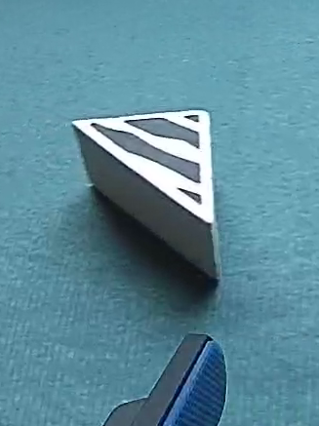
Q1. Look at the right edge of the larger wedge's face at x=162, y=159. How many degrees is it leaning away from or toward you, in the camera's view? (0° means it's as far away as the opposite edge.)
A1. toward by 10 degrees

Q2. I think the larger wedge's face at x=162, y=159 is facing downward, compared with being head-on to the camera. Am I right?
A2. no

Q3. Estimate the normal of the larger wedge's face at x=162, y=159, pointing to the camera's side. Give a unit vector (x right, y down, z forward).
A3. [-0.15, -0.60, -0.79]

